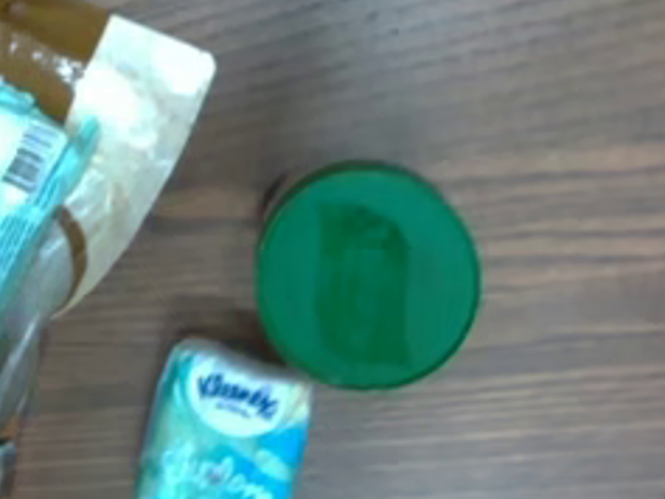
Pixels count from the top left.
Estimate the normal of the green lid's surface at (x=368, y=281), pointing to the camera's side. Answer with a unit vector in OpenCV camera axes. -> [0.05, 0.19, -0.98]
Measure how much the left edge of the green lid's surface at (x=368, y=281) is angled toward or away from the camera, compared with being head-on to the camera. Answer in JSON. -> {"direction": "toward", "degrees": 5}
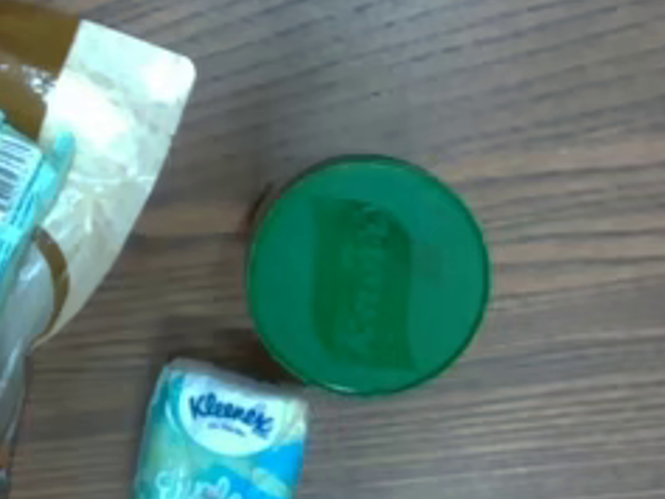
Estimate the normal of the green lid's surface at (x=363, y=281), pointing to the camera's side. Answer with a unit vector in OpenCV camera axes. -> [0.07, 0.12, -0.99]
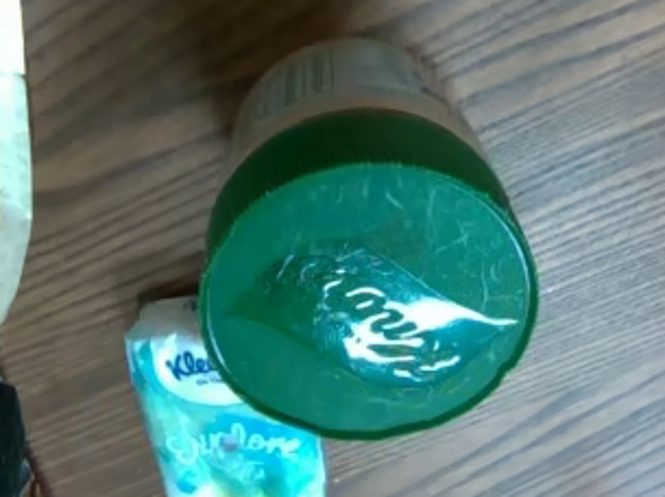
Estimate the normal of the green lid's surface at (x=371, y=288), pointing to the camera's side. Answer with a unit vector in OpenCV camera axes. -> [-0.03, 0.45, -0.89]
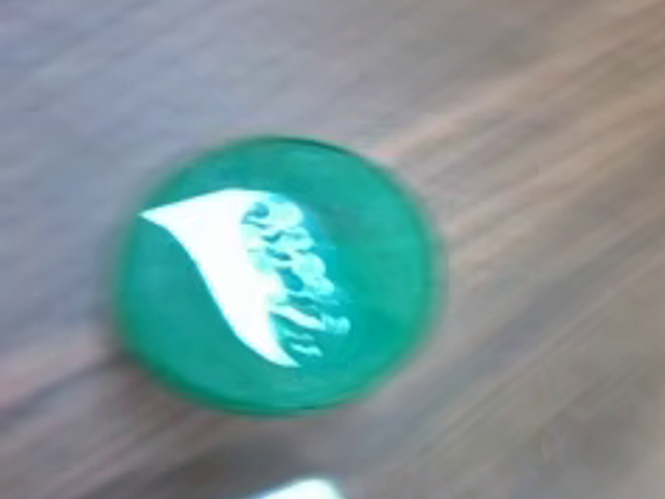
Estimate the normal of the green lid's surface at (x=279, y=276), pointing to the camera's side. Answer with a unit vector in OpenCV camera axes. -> [0.14, -0.15, -0.98]
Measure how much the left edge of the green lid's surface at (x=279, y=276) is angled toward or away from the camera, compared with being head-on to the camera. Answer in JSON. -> {"direction": "toward", "degrees": 6}
